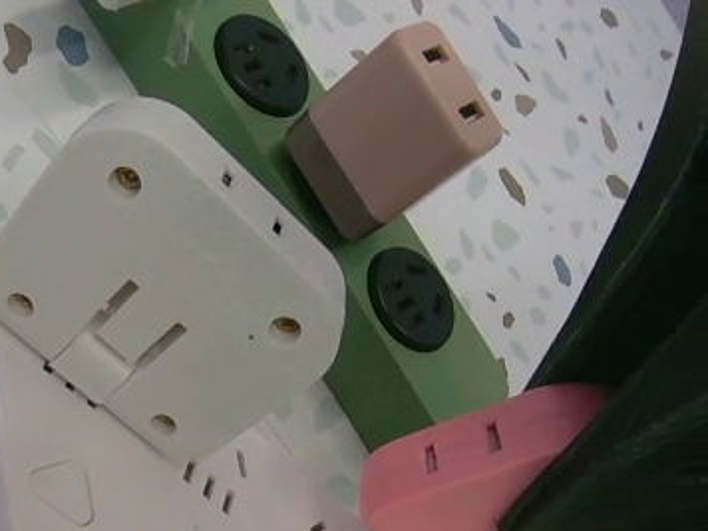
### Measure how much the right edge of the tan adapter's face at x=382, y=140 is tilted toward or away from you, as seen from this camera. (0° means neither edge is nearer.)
Toward me by 24 deg

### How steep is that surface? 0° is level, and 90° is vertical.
86 deg

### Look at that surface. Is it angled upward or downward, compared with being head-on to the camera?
Downward

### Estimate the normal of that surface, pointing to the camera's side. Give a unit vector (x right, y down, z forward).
x=-0.43, y=0.28, z=-0.86

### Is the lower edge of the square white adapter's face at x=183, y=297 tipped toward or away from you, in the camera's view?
Away from me

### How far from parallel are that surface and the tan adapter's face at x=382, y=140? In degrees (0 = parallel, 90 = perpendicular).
25 deg

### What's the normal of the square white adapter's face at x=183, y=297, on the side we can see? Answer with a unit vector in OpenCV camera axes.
x=-0.05, y=0.50, z=-0.86

